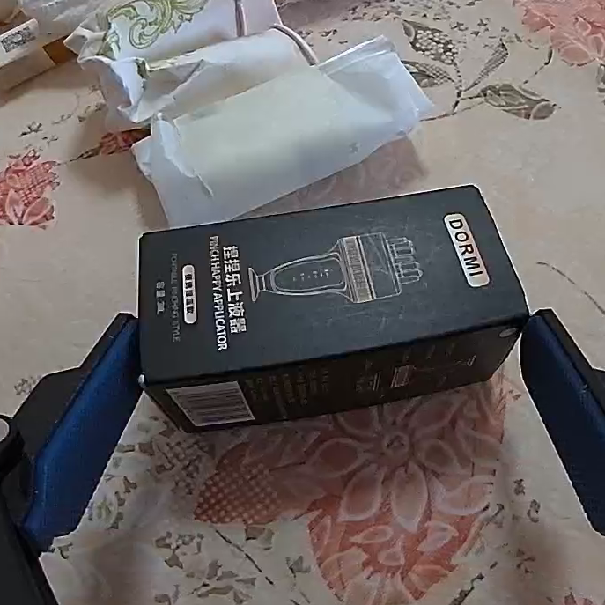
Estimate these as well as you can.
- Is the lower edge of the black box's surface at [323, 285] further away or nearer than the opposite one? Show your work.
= Normal (right, down, forward): [-0.05, -0.47, -0.88]
Result: Nearer.
